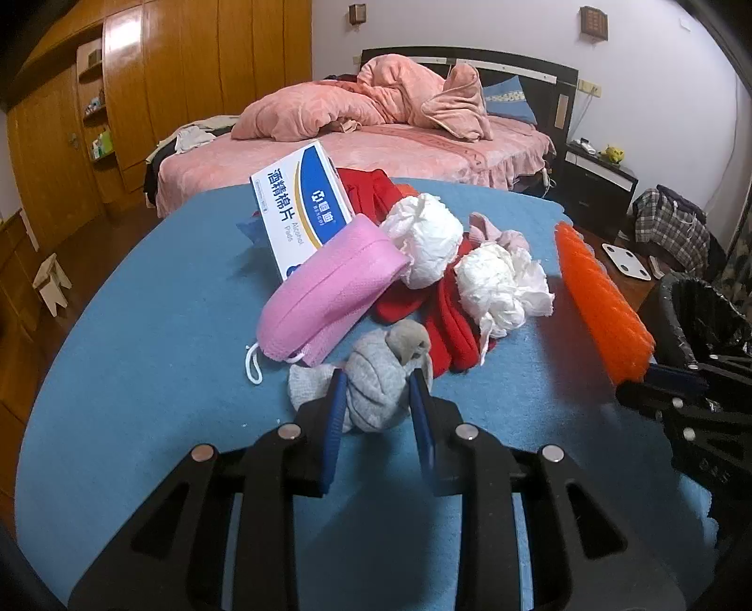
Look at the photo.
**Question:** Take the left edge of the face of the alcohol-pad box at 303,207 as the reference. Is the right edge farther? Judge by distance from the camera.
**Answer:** No

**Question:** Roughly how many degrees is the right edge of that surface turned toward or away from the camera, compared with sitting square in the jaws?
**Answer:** Toward by 8°

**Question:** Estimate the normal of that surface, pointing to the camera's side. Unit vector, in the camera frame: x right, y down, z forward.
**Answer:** (-0.14, -0.01, -0.99)

